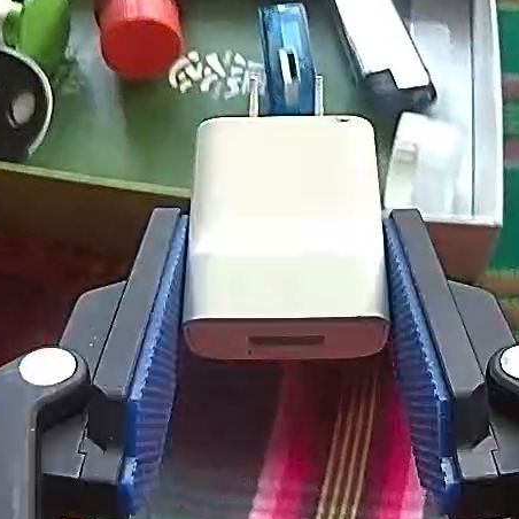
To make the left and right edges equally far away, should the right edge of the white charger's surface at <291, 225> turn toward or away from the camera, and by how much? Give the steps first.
Normal (right, down, forward): x=-0.06, y=-0.43, z=-0.90
Result: turn it 1 degree away from the camera
